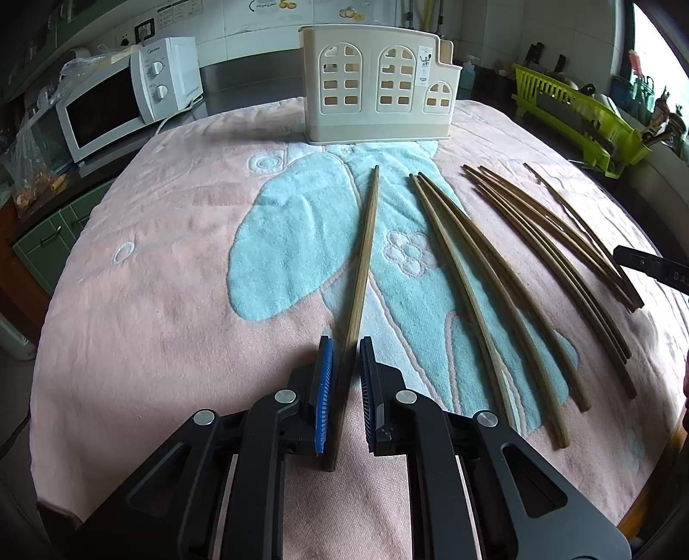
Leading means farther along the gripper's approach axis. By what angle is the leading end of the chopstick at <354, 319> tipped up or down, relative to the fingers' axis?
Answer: Up by 37°
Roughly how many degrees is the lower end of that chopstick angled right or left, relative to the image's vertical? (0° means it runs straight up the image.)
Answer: Left by 10°
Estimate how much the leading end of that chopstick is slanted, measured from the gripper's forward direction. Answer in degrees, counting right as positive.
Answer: 12
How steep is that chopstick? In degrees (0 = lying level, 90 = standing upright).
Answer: 1°
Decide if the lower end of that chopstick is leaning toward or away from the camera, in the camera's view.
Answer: Toward
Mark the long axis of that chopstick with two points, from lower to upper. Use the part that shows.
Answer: <327, 471> and <378, 165>
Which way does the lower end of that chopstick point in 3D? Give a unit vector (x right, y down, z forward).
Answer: [-0.16, 0.79, -0.59]
